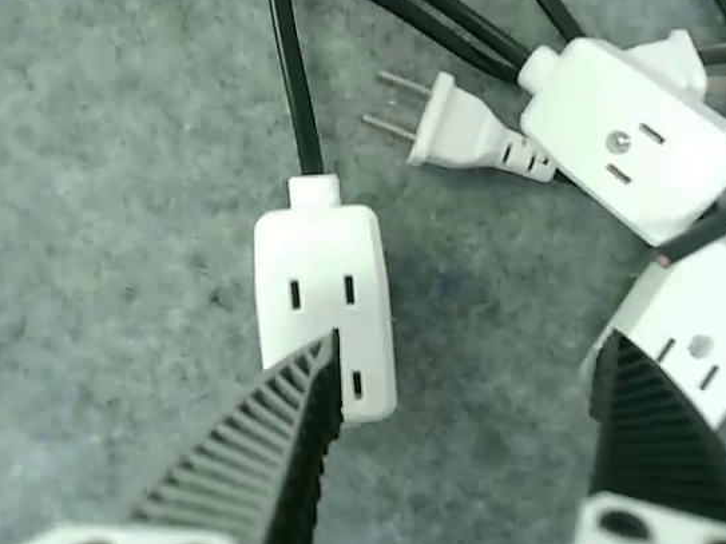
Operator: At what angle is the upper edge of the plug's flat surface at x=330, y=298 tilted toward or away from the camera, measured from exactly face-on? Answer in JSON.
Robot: {"direction": "toward", "degrees": 3}
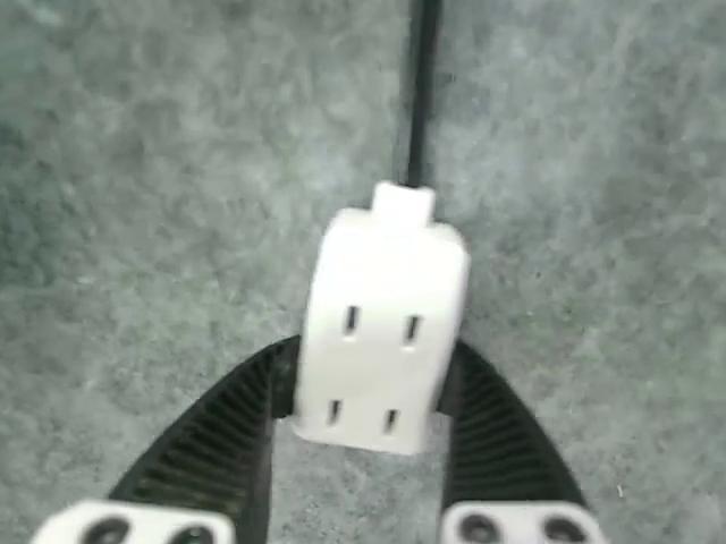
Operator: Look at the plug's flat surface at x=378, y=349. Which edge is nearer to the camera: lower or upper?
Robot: The upper edge
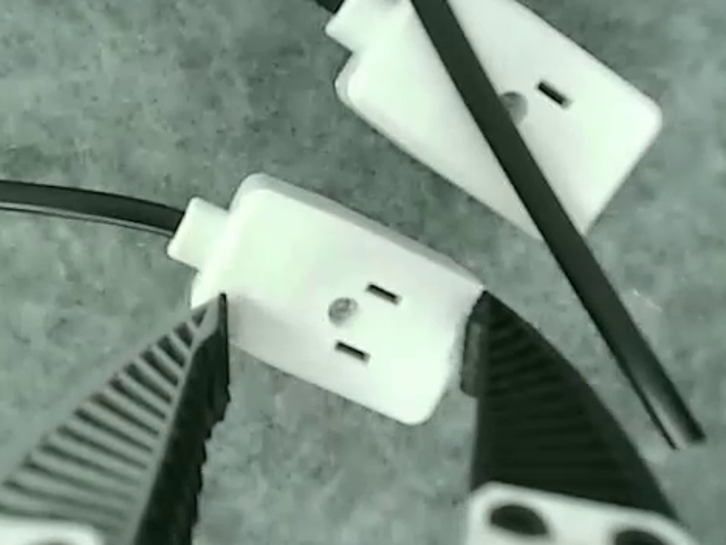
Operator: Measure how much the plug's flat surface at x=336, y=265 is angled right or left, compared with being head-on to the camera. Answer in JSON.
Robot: {"direction": "right", "degrees": 5}
